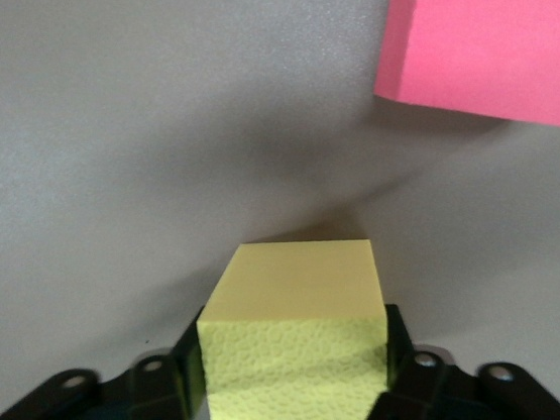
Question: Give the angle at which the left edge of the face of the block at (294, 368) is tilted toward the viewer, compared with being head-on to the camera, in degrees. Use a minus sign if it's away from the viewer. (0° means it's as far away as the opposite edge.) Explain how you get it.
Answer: Normal (right, down, forward): x=-0.11, y=0.23, z=-0.97
Result: -5

